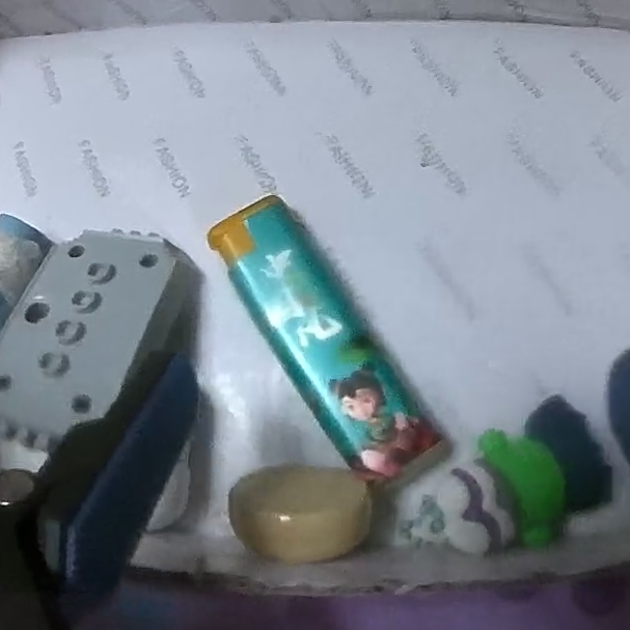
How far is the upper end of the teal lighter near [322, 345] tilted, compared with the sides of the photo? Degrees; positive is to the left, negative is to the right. 32
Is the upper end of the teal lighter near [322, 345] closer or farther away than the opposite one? farther away
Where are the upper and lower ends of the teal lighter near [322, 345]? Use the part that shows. [239, 209] and [409, 479]
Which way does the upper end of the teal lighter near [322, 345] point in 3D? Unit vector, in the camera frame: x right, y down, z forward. x=-0.51, y=-0.82, z=0.27
